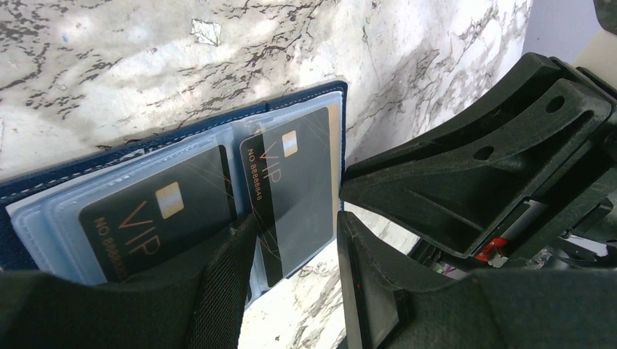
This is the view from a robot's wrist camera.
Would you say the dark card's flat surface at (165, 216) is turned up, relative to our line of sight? Nope.
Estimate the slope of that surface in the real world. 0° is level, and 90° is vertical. 5°.
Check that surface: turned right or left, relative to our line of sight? Right.
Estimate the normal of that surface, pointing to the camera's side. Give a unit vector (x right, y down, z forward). [0.76, 0.22, -0.61]
